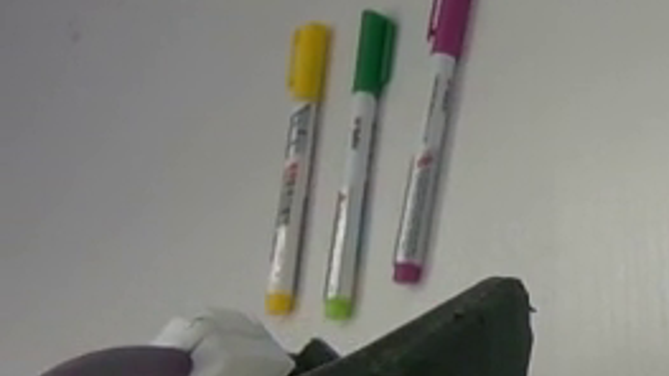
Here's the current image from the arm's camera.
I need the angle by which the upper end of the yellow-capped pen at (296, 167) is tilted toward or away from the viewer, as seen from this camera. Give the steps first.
Ends: upper (315, 23); lower (278, 314)
Axis, lower to upper (right, down, forward): [0.10, -0.93, 0.35]
Result: Away by 21°.
